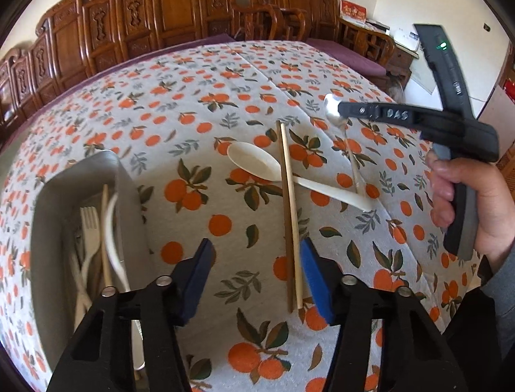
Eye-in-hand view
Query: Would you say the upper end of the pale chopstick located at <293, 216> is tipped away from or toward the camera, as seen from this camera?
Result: Away.
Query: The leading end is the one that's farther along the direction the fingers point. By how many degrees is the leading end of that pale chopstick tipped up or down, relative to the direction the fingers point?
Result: 45° up.
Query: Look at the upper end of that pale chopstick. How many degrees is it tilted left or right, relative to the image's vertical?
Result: 5° left.
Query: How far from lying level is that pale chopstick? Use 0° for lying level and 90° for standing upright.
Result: 3°.
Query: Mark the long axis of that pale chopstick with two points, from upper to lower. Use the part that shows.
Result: <282, 123> and <299, 308>
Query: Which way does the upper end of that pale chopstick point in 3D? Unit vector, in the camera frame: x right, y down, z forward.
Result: (-0.01, -0.88, 0.48)
